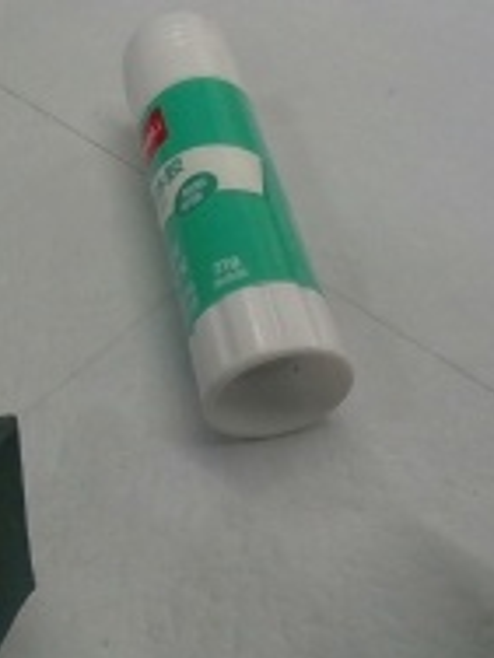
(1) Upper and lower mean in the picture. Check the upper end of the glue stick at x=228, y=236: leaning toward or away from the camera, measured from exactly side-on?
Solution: Away from the camera.
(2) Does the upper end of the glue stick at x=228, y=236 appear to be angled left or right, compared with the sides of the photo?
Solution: Left.
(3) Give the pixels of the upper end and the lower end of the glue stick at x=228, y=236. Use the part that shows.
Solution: x=167, y=14 and x=283, y=434
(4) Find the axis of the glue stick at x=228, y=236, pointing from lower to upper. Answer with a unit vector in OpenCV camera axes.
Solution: (-0.22, -0.79, 0.57)
